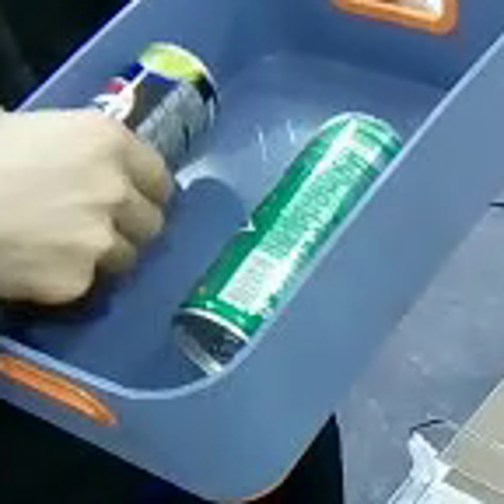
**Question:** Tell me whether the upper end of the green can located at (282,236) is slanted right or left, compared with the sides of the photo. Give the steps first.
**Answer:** Ends: upper (378,117); lower (188,359)
Result: Right.

